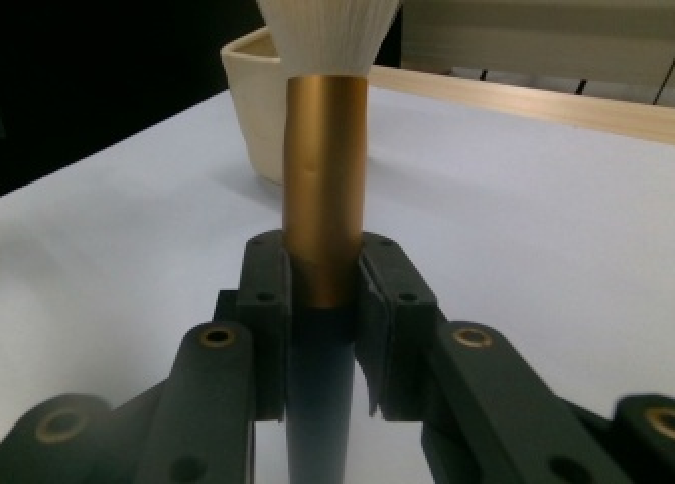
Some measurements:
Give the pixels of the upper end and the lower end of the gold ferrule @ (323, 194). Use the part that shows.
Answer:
(324, 75) and (322, 307)
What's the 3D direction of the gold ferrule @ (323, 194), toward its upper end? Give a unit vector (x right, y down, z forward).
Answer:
x=0.02, y=-0.96, z=-0.27
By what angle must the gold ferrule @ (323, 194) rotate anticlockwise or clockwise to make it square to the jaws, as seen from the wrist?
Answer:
turn it clockwise by 1°
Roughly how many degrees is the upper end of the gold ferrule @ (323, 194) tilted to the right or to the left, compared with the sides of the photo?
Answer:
0°
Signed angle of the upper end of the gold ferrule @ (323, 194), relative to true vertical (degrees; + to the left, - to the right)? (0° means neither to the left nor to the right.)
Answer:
-11
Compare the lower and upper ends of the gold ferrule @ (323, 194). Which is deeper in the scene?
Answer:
the lower end
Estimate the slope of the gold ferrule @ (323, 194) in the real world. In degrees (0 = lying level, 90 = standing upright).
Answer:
64°
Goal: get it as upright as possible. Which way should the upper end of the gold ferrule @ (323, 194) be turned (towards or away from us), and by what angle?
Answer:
turn it towards us by 24°
